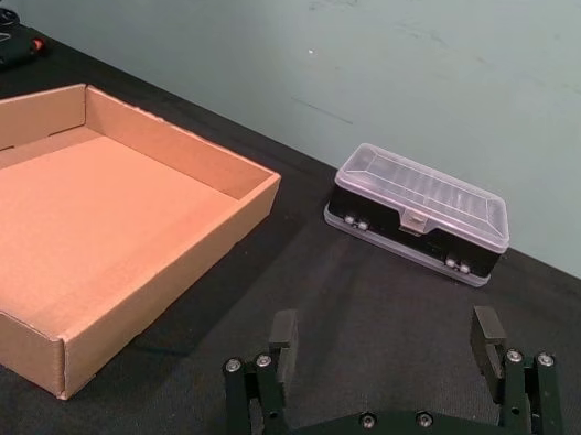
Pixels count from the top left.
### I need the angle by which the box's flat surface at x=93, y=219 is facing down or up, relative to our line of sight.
52 degrees up

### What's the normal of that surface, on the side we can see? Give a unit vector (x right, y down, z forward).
x=0.24, y=-0.79, z=-0.56

